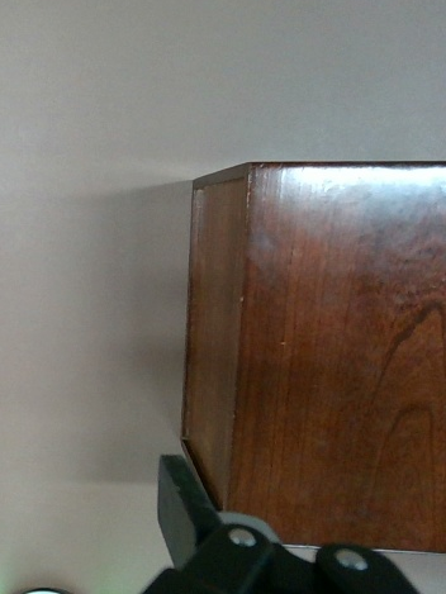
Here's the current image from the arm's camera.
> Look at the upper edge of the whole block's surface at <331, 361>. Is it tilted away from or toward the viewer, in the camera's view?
Toward
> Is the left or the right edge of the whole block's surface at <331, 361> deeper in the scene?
Right
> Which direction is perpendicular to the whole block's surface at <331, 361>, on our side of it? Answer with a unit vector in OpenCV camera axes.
x=0.26, y=0.16, z=-0.95
